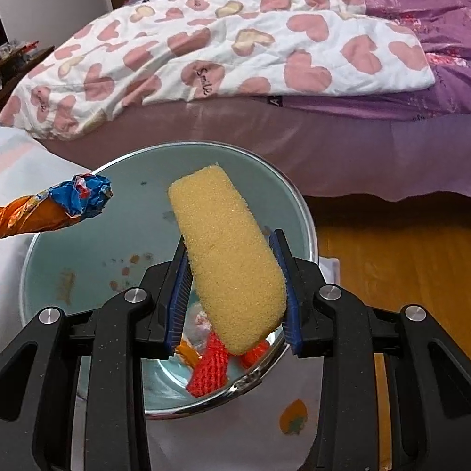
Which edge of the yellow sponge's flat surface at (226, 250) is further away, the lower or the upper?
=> Upper
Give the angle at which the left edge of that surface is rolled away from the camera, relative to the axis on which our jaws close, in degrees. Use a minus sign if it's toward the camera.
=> 13
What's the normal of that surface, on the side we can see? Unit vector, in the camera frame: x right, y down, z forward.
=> (-0.21, -0.63, -0.75)
